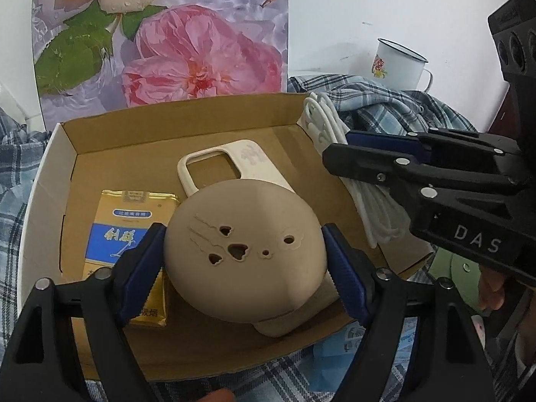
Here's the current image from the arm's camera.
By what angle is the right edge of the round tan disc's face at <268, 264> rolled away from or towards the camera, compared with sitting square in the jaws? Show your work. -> Normal (right, down, forward): x=0.12, y=-0.64, z=-0.76
Line between the fingertips: x=0.99, y=0.00, z=0.11
Result: 2 degrees away
